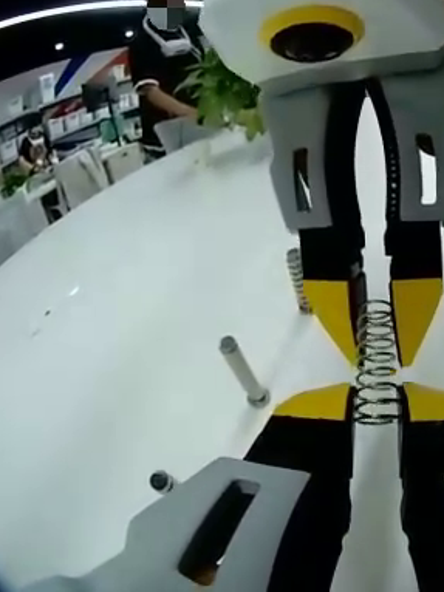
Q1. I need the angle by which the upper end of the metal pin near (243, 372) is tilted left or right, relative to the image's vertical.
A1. 31° left.

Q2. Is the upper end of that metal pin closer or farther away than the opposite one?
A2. Closer.

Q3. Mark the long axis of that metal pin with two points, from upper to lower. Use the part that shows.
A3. (223, 337) and (264, 406)

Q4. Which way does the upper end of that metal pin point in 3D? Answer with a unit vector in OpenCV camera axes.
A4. [-0.34, -0.76, -0.56]

